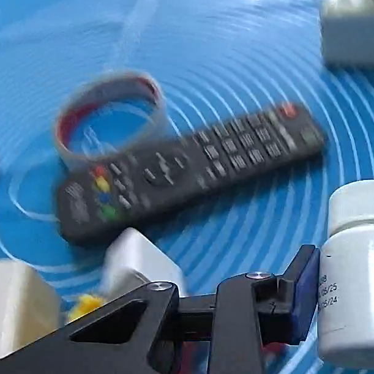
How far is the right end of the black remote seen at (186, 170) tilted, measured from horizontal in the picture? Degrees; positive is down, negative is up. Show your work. Ends: right (320, 122); left (55, 220)
Result: -20
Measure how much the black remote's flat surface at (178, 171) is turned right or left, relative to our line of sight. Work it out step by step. Normal (right, down, forward): (-0.16, -0.61, -0.78)
Result: 13° left.
